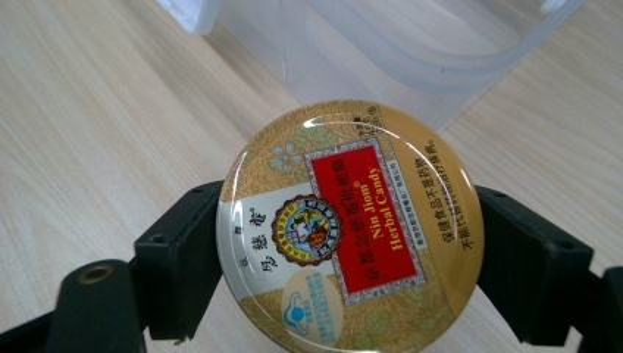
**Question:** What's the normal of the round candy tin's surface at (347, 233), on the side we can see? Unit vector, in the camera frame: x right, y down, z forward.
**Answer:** (0.01, -0.28, -0.96)

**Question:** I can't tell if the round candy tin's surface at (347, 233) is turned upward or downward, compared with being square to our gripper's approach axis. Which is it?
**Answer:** Upward

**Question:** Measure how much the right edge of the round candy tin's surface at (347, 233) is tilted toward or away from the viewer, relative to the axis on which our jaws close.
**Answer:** 0 degrees

